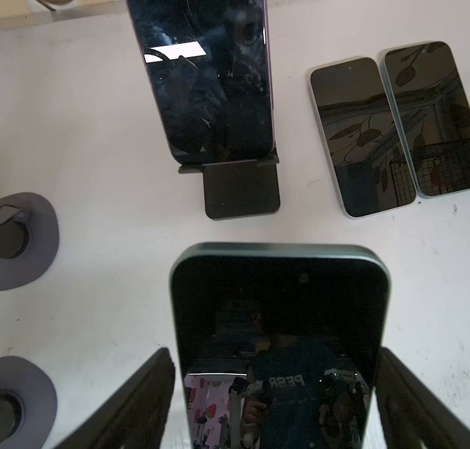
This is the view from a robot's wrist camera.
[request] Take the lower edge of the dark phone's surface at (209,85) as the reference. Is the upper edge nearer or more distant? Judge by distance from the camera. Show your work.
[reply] Normal (right, down, forward): [-0.04, 0.60, -0.80]
Result: nearer
